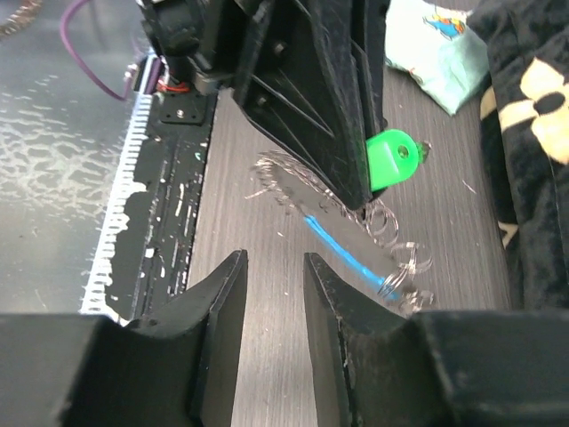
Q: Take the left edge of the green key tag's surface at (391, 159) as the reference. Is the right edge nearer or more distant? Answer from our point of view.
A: nearer
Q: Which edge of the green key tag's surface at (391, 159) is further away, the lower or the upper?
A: the lower edge
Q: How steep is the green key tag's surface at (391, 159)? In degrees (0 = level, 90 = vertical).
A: 68°
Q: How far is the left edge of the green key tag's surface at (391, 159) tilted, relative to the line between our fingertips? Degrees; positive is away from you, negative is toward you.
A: 49
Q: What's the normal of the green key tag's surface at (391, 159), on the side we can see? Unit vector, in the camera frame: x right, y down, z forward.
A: [-0.75, 0.37, -0.54]
